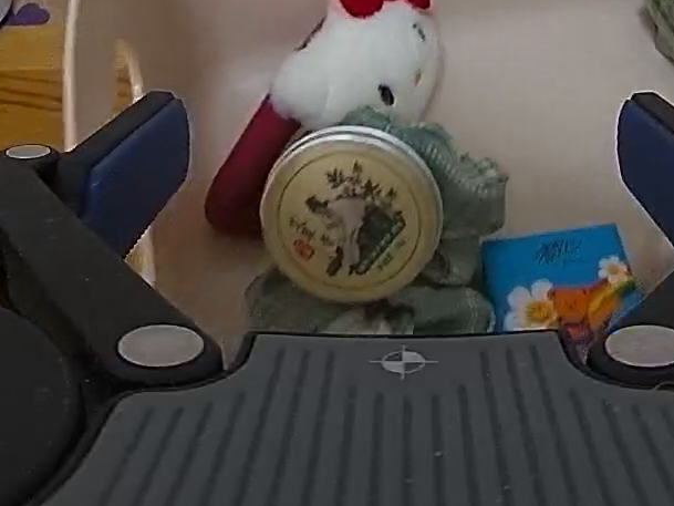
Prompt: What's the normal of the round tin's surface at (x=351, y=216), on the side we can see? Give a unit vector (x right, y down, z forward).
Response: (-0.14, 0.27, -0.95)

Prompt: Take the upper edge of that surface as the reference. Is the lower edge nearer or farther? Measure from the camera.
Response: farther

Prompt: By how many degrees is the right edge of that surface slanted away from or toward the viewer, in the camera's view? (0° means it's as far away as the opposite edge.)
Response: 7 deg toward

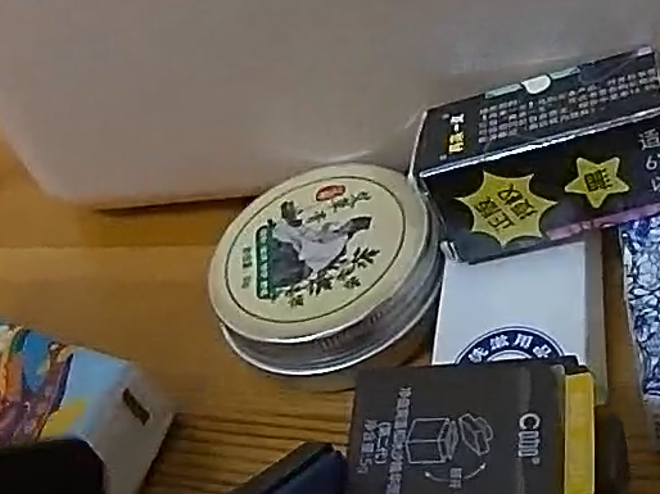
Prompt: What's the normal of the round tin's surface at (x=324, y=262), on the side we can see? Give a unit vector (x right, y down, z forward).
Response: (-0.36, -0.64, -0.68)

